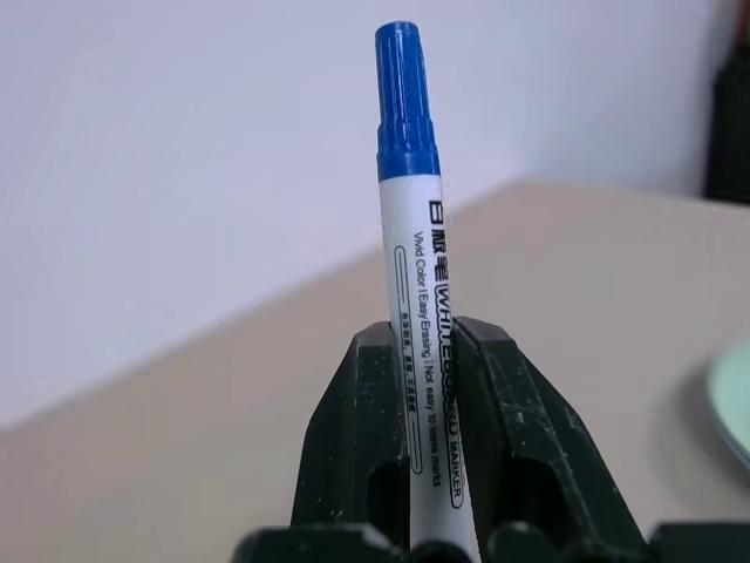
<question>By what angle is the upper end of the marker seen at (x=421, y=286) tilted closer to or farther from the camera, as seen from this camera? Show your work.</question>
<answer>Ends: upper (x=397, y=22); lower (x=444, y=555)
Axis, lower to upper (right, down, forward): [-0.09, -1.00, 0.03]
Result: 1° farther</answer>
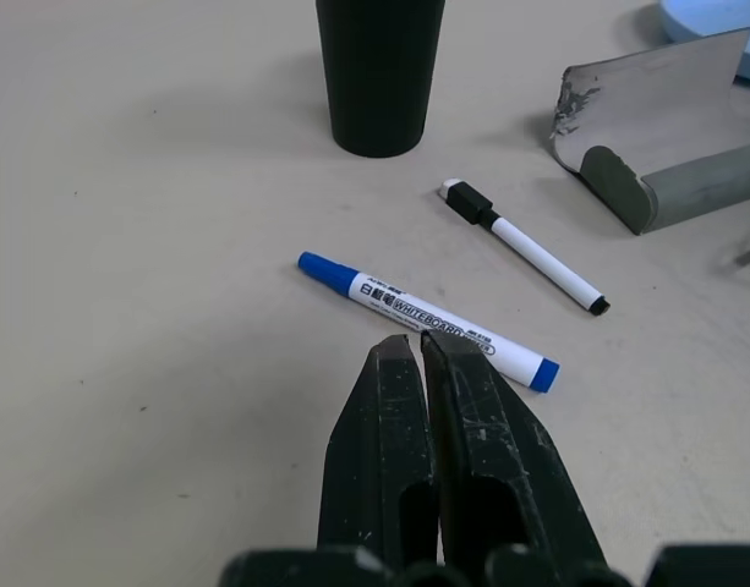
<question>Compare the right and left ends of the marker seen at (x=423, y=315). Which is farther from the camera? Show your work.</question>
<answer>Ends: right (x=556, y=374); left (x=298, y=260)
Axis, left to right (right, down, forward): [0.87, 0.39, -0.31]
Result: Left</answer>
